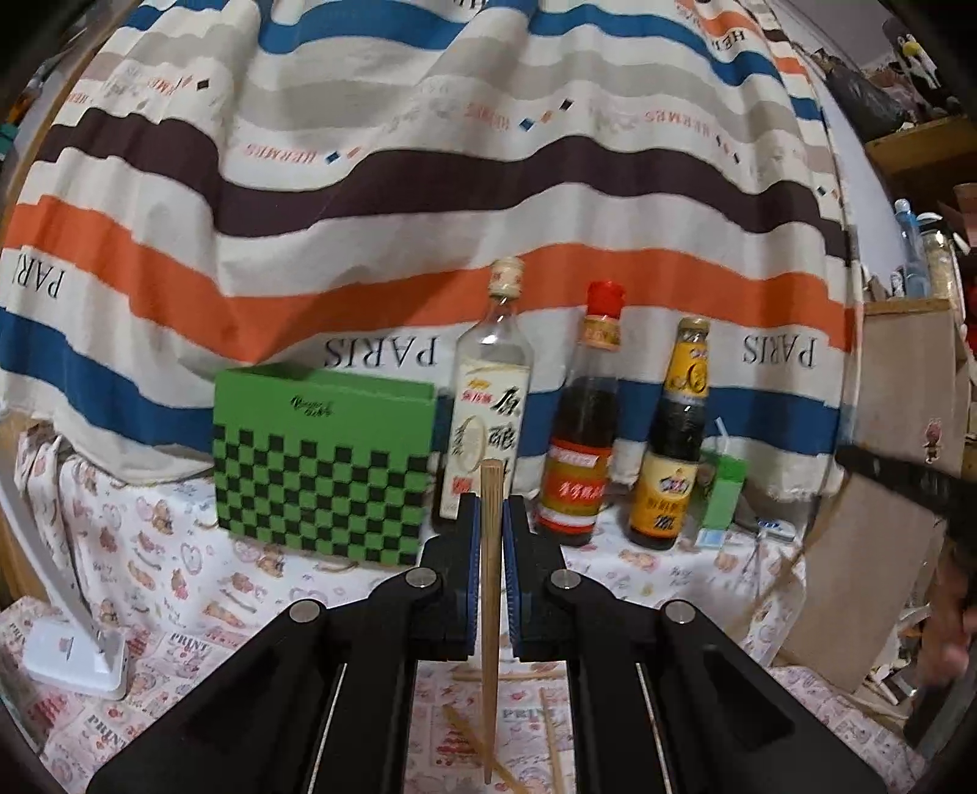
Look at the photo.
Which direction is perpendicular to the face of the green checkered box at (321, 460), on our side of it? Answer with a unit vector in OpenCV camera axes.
x=0.15, y=0.13, z=-0.98

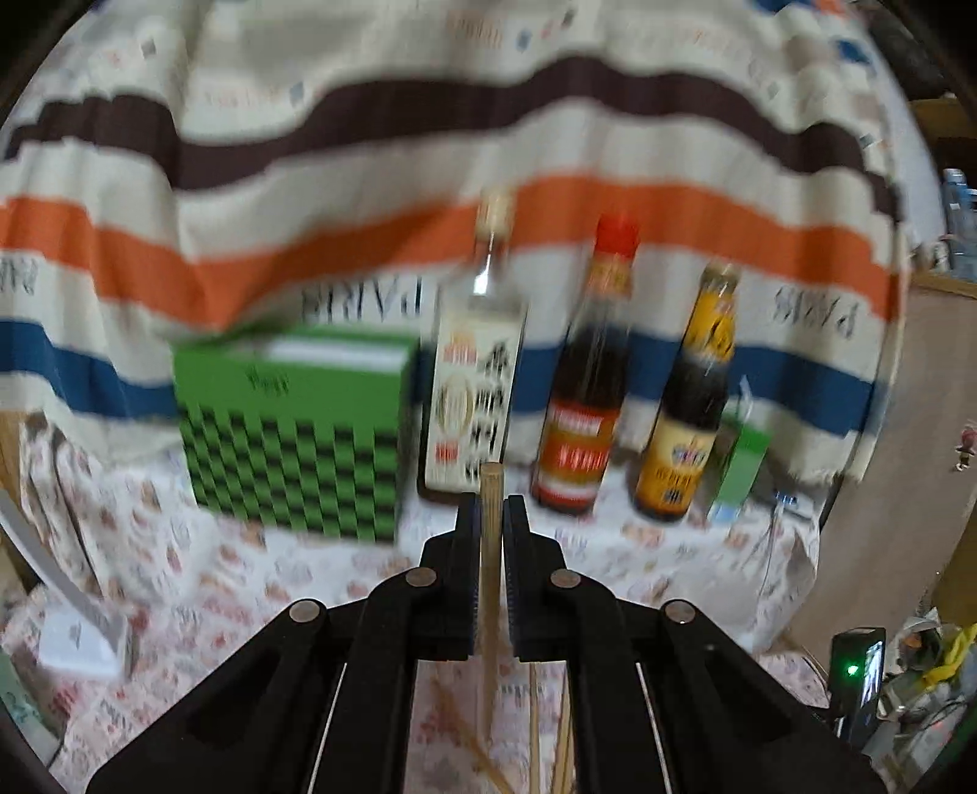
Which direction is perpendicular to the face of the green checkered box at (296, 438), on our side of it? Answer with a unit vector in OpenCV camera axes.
x=0.09, y=0.33, z=-0.94

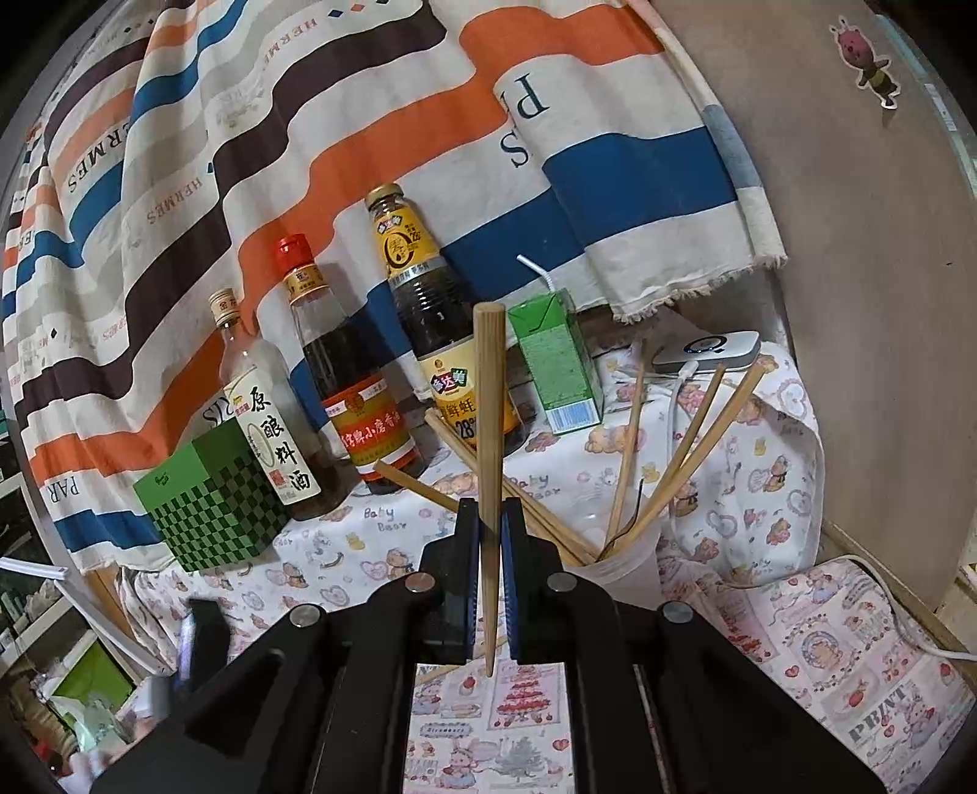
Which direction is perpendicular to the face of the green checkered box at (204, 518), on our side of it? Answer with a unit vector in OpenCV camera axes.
x=-0.02, y=0.27, z=-0.96

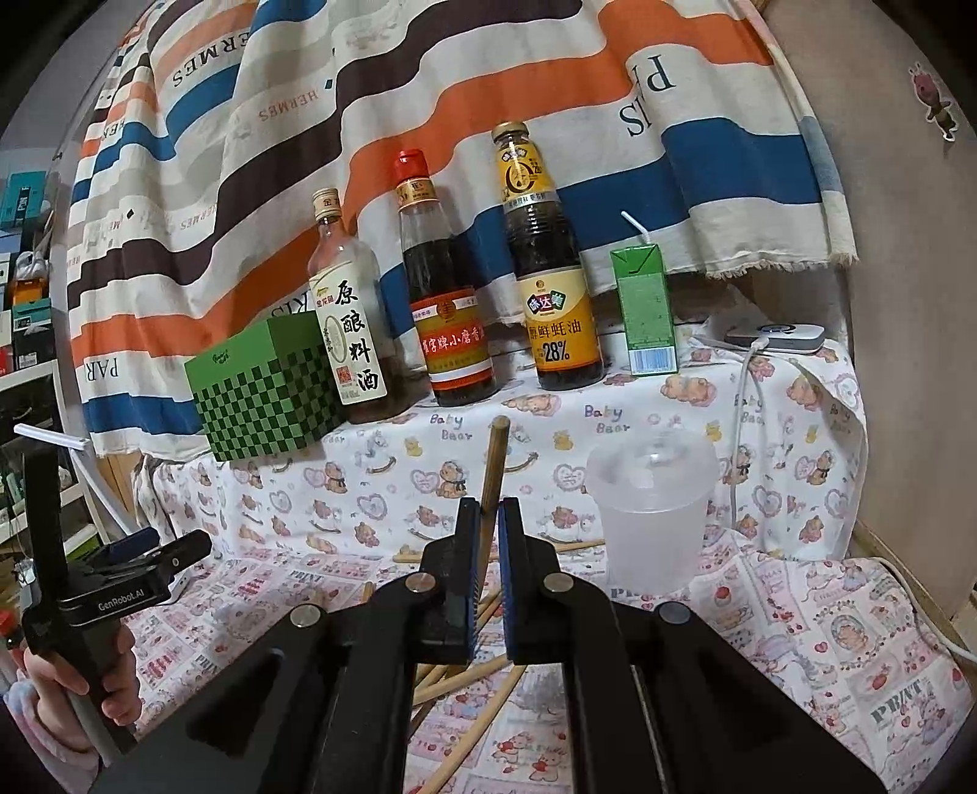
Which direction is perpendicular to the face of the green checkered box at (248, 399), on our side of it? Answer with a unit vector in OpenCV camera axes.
x=-0.18, y=0.29, z=-0.94

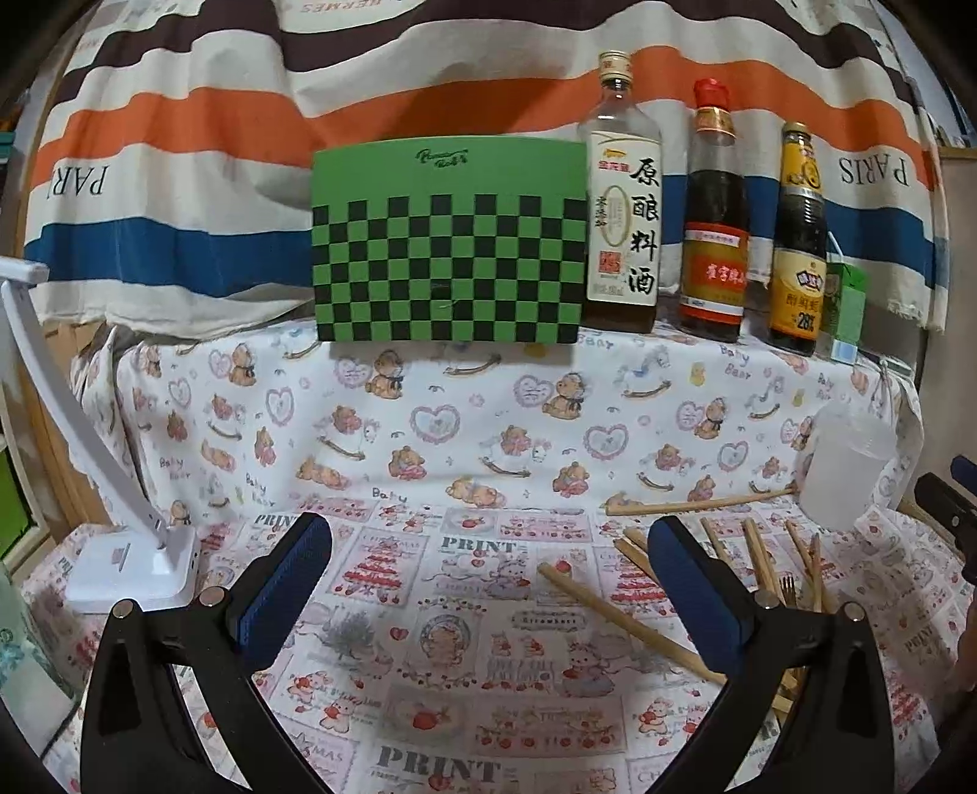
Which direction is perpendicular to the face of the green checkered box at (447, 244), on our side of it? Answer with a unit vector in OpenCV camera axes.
x=-0.01, y=0.38, z=-0.92

